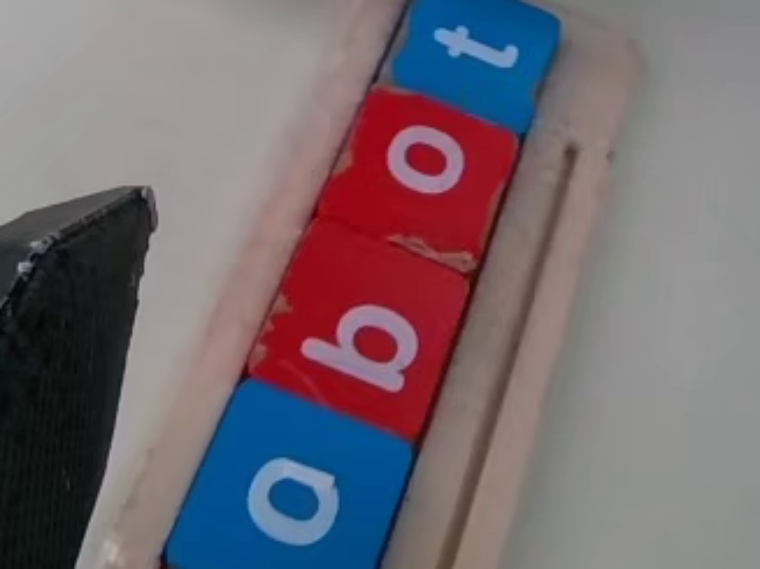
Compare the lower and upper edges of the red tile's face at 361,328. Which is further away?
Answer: the upper edge
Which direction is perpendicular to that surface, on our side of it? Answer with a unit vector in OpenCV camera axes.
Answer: x=0.15, y=-0.31, z=-0.94
